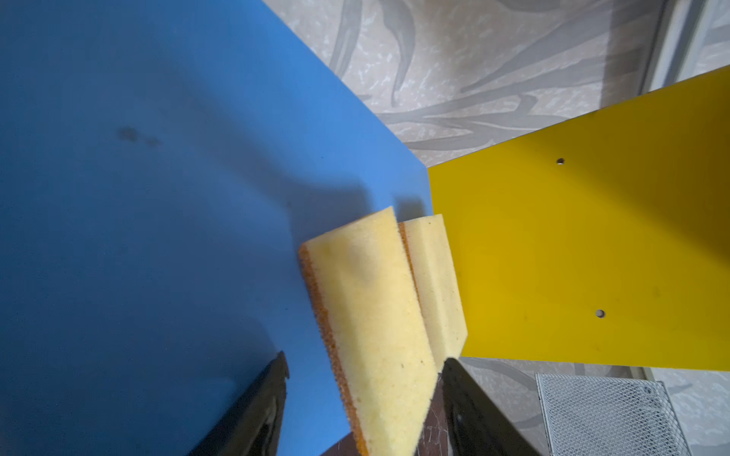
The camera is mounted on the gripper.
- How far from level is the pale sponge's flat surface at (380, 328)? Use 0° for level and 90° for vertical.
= 1°
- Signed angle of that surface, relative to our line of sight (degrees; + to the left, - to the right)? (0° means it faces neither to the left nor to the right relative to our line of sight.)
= -58
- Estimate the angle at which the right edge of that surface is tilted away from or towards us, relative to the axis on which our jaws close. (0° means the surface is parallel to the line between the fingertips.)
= away from us by 54°
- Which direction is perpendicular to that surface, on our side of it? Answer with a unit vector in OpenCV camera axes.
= (0.82, -0.17, -0.55)
